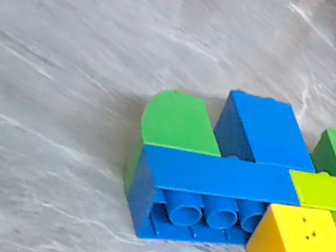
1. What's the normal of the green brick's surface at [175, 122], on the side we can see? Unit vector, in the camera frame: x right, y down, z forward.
(0.31, -0.67, -0.67)
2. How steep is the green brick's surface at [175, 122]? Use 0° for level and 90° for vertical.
1 degree
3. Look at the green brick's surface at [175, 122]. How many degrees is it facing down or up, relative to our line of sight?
up by 45 degrees
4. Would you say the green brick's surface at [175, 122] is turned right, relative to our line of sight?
yes
